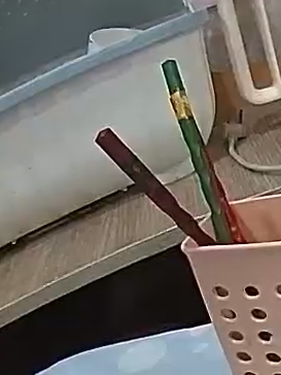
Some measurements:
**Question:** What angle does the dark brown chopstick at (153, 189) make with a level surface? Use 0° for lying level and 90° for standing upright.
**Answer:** 67°

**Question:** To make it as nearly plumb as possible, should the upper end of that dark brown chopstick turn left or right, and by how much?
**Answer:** Turn it right by 22°

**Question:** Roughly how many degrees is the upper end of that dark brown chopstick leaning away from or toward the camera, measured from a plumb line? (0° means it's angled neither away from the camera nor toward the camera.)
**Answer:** Toward the camera by 6°

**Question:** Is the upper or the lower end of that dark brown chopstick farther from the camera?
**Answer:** The lower end

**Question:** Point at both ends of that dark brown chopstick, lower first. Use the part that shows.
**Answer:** (208, 246) and (99, 132)

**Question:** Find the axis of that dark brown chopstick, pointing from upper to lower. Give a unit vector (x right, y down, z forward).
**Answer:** x=0.67, y=0.67, z=0.33

